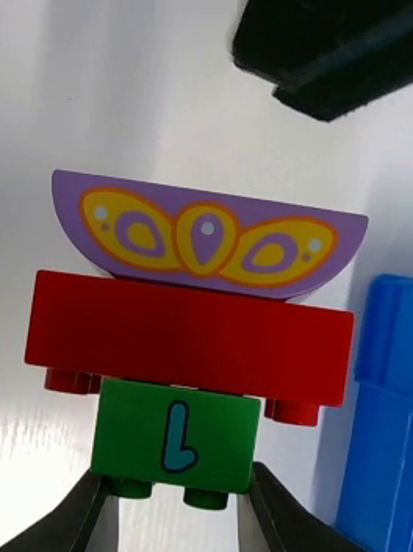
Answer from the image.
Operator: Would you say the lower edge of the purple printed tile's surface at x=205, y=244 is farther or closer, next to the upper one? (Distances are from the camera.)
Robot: closer
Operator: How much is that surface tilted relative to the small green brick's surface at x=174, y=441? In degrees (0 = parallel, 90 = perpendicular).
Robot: 1 degree
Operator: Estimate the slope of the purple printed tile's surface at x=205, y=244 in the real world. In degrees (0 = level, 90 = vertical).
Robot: 21 degrees
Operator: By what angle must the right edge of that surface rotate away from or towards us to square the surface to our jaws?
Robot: turn it towards us by 1 degree
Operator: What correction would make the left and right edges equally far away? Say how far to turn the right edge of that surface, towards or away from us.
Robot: turn it towards us by 2 degrees
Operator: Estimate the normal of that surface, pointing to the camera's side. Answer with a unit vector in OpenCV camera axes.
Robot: x=0.04, y=-0.16, z=-0.99
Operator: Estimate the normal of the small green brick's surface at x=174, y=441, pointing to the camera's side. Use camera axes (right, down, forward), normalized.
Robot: x=0.03, y=-0.15, z=-0.99
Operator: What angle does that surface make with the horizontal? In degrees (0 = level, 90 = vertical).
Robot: 21 degrees
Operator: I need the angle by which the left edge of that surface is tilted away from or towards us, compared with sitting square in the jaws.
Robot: 0 degrees
